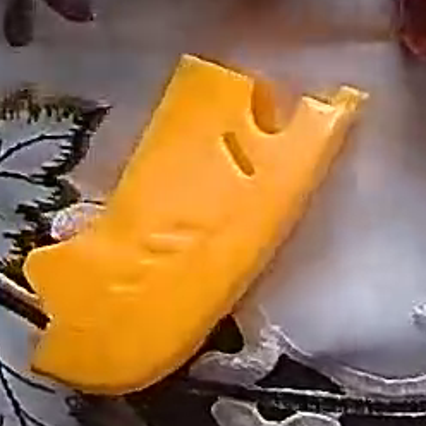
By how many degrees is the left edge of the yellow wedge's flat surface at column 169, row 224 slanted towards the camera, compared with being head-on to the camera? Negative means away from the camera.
-16
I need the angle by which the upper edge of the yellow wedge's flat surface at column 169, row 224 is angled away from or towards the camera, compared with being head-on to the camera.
1° towards the camera.
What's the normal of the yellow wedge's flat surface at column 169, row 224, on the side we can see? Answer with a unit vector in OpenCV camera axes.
[-0.24, 0.01, -0.97]
